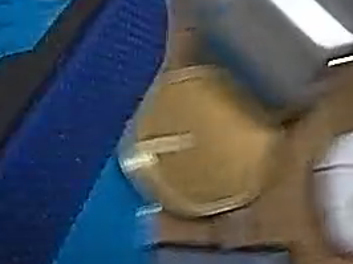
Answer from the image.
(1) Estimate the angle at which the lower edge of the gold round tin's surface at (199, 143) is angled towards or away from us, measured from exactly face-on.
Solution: 3 degrees away
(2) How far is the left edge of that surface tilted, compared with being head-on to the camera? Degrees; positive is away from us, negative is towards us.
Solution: 16
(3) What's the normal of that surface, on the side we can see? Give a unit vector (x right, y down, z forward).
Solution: [-0.31, 0.03, -0.95]
